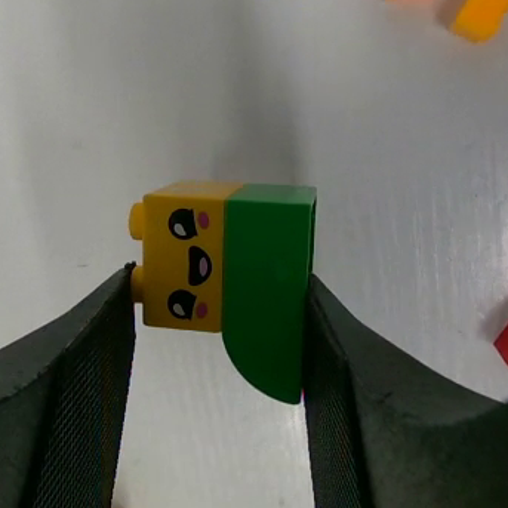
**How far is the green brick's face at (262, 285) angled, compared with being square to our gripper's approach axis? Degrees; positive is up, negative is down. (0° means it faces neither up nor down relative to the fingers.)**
42

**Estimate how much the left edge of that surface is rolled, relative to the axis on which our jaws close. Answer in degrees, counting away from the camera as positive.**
7

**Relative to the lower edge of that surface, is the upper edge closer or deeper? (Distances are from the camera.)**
Closer

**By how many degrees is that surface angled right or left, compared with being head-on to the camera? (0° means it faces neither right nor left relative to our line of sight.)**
6° left

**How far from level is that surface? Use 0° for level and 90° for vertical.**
4°

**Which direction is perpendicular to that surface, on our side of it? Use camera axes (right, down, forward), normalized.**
x=-0.11, y=0.21, z=-0.97

